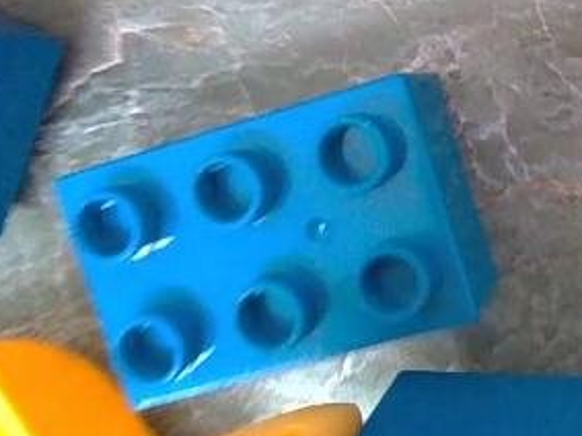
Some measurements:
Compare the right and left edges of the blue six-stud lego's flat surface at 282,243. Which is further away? left
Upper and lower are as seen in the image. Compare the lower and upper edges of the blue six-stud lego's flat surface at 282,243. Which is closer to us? upper
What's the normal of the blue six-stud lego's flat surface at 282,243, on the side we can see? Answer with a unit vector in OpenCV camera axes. x=-0.39, y=0.18, z=-0.90
